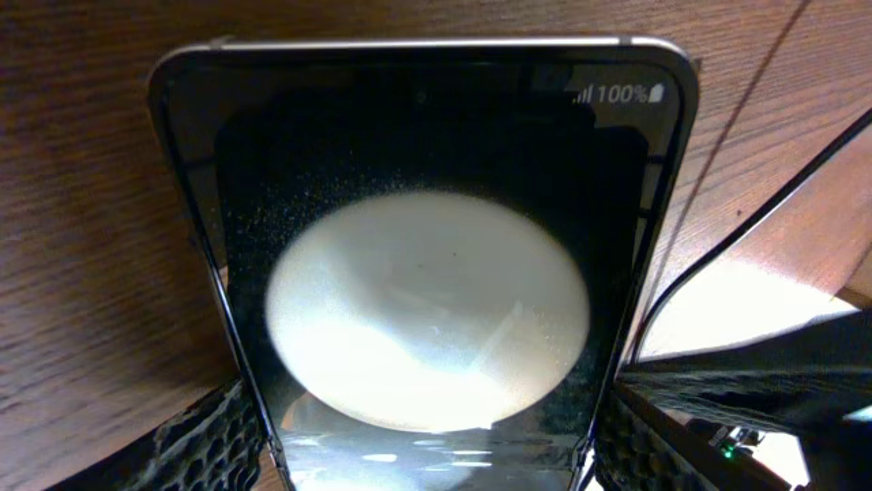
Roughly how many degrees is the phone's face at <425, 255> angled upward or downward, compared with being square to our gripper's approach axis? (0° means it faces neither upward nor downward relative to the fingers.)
4° down

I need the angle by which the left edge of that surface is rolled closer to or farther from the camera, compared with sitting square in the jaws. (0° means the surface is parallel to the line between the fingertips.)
2° closer

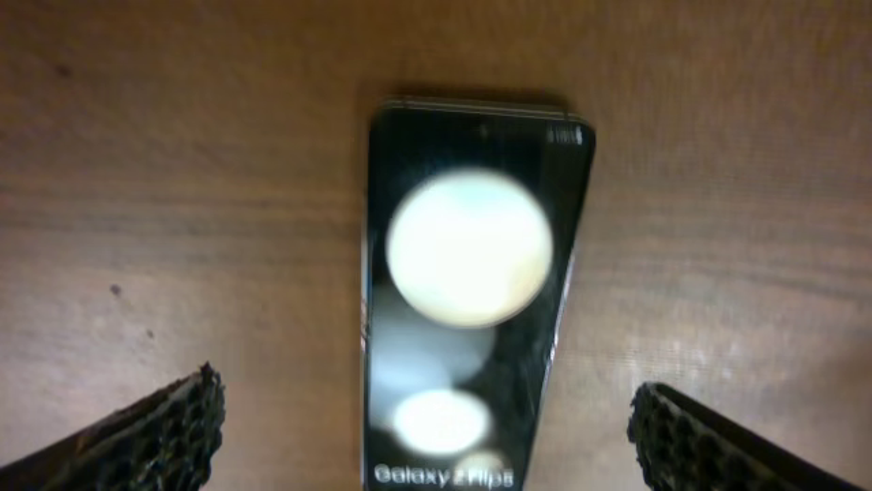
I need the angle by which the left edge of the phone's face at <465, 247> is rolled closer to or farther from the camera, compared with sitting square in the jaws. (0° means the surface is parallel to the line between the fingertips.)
1° closer

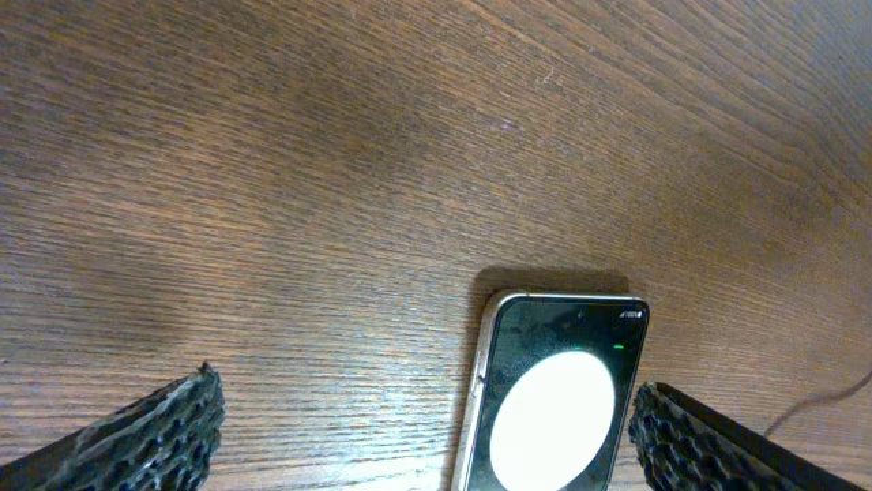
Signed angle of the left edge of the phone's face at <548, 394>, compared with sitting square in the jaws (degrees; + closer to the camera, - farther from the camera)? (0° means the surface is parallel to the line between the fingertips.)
24

